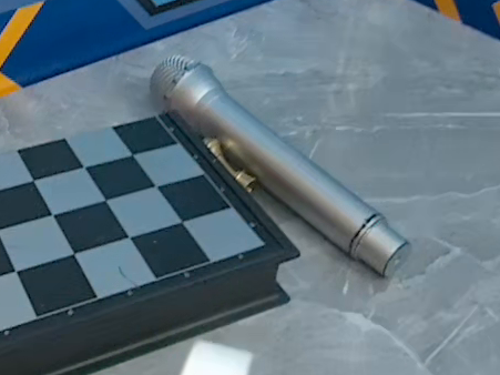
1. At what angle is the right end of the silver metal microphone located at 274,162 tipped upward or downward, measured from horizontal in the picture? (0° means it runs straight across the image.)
downward by 39°
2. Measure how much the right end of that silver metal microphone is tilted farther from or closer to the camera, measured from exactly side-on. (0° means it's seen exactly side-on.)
closer to the camera by 28°
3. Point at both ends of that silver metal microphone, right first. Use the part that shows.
398,263 and 157,66
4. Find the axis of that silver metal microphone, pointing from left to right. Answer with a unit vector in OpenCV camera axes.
(0.68, 0.57, -0.46)
